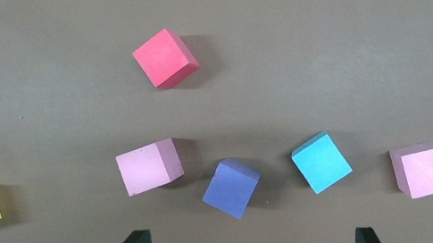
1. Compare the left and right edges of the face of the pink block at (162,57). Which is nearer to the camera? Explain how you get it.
Normal (right, down, forward): x=-0.27, y=0.05, z=-0.96
Result: the right edge
